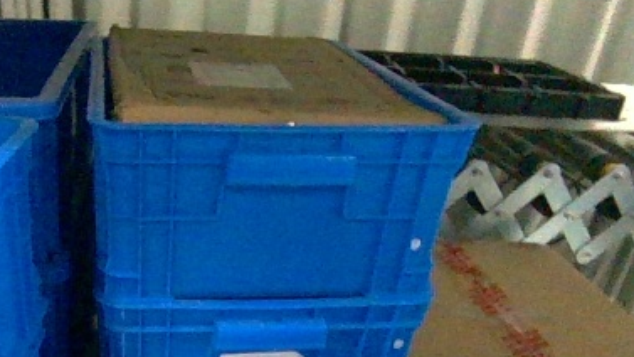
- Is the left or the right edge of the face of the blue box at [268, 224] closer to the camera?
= left
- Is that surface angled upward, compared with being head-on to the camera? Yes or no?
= no
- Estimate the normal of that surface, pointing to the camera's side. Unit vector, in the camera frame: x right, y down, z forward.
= x=0.29, y=0.34, z=-0.90
